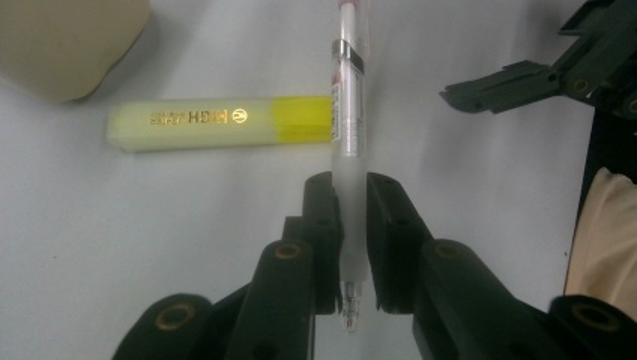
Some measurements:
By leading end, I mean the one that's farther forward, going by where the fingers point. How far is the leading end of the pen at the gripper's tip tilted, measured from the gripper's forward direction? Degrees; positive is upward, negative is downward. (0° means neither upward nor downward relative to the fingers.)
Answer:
72
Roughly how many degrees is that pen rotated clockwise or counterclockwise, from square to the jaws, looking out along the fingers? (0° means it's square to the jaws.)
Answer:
CCW by 2°
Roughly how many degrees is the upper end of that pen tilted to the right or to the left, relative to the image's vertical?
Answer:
Left by 2°
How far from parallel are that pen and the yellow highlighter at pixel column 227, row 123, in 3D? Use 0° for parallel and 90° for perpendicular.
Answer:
90°
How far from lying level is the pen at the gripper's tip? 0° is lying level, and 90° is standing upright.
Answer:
14°
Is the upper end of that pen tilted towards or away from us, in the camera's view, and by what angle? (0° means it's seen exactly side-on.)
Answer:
Away by 3°
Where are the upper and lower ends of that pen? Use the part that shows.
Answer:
column 343, row 0 and column 355, row 332
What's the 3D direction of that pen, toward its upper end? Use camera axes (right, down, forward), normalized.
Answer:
[-0.03, -1.00, 0.02]
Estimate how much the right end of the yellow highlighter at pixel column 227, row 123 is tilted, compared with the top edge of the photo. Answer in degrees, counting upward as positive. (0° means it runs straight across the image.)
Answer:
1
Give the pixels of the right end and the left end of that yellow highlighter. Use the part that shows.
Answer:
column 330, row 121 and column 105, row 125
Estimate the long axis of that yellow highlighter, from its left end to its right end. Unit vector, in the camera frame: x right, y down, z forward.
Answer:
[0.99, -0.04, 0.12]
